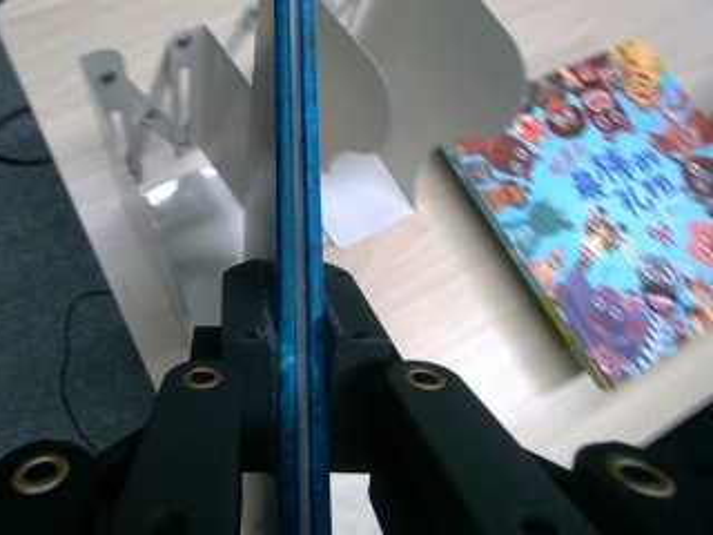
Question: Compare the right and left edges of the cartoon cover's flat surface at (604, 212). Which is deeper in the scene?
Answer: right

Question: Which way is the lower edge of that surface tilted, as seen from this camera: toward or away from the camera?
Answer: toward

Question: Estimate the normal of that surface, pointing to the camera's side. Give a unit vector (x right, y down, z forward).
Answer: [0.34, -0.30, -0.89]

